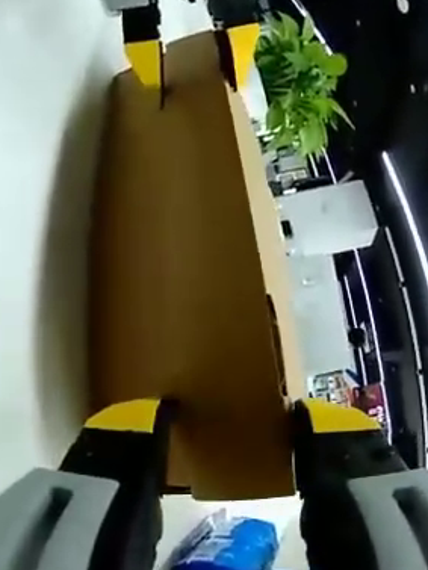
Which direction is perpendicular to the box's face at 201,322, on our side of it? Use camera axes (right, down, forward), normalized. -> [-0.39, -0.25, -0.88]
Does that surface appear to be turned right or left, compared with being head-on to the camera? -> Left
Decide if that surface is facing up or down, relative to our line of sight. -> Up
